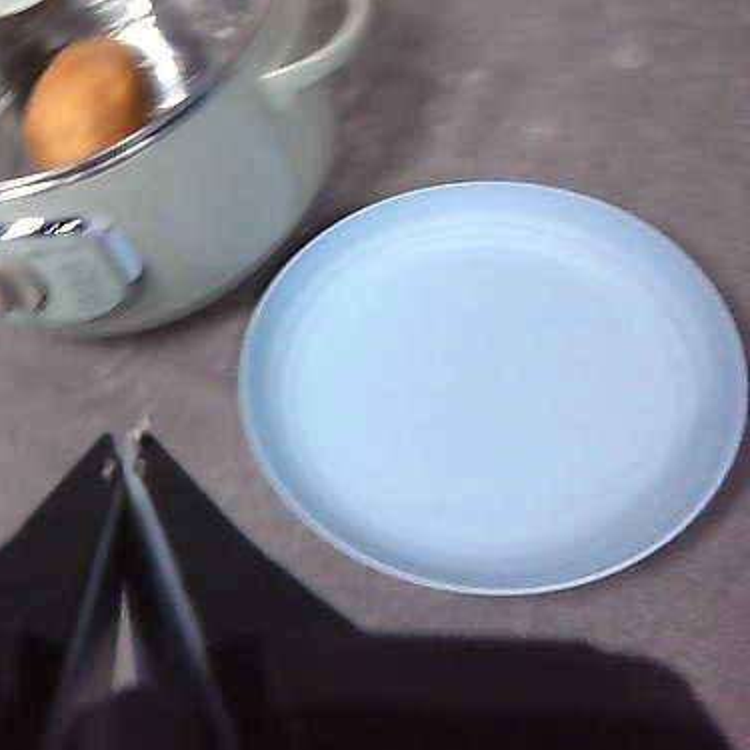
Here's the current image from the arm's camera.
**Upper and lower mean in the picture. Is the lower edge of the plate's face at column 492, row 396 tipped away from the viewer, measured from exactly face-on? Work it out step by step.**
Normal (right, down, forward): x=-0.11, y=-0.47, z=-0.87
Result: No

